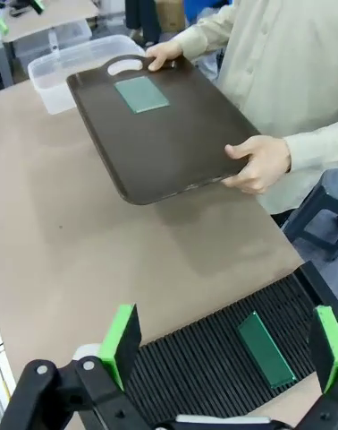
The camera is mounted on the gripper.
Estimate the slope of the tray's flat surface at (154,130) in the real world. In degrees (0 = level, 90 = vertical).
4 degrees
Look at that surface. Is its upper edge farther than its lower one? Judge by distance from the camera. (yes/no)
yes
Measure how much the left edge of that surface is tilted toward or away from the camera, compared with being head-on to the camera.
toward by 5 degrees
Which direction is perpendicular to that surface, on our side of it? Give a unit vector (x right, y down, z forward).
x=0.07, y=-0.57, z=-0.82
